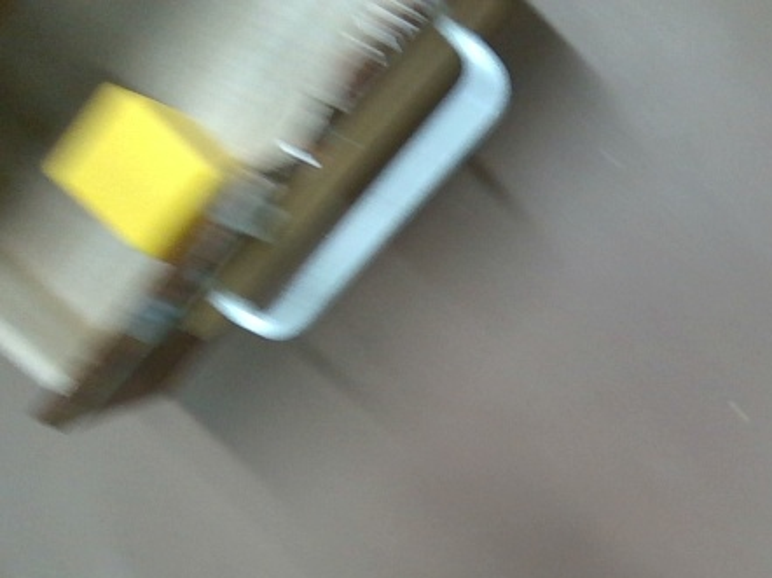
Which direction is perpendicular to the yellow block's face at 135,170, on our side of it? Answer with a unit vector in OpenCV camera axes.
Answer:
[-0.28, 0.01, -0.96]
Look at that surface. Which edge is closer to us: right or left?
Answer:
The right edge.
